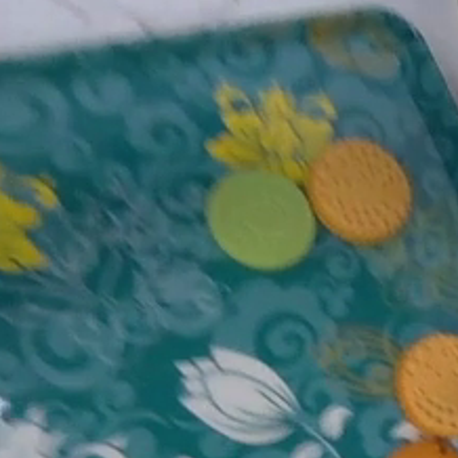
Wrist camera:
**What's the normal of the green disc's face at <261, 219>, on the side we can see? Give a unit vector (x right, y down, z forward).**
x=0.16, y=-0.34, z=-0.92

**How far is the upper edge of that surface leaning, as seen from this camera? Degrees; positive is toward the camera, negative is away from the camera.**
-21

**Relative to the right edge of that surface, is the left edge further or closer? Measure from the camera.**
closer

